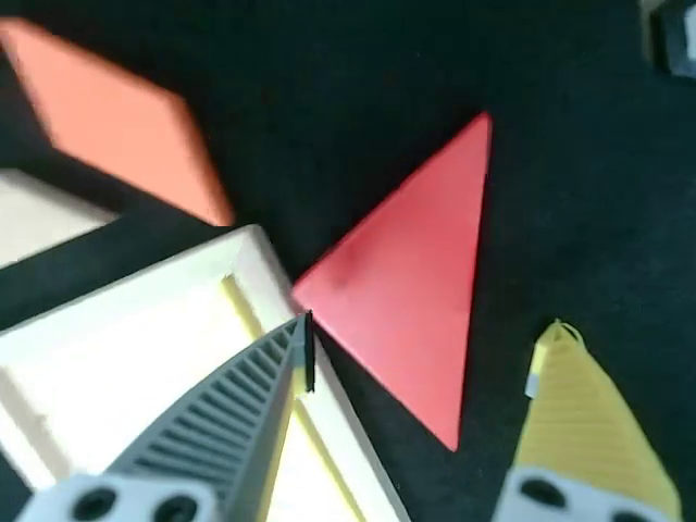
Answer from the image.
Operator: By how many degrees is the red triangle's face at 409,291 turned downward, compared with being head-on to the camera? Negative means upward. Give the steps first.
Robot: Normal (right, down, forward): x=-0.11, y=0.35, z=-0.93
Result: 24
